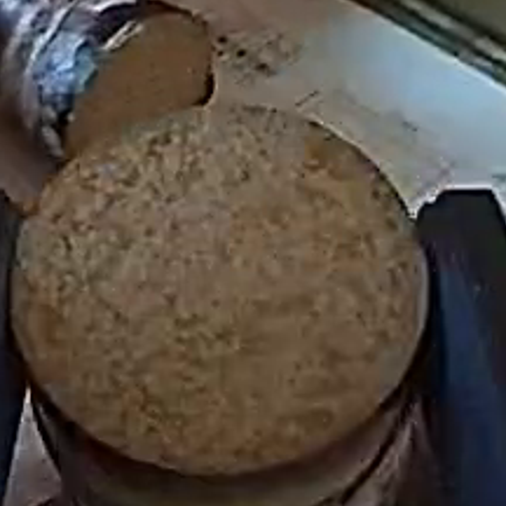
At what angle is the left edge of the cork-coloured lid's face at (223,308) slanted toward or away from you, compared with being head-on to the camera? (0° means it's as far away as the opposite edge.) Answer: away from me by 1°
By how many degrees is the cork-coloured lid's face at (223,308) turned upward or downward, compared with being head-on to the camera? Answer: upward by 21°
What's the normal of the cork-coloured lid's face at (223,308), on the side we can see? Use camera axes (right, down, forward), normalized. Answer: x=-0.01, y=-0.40, z=-0.92
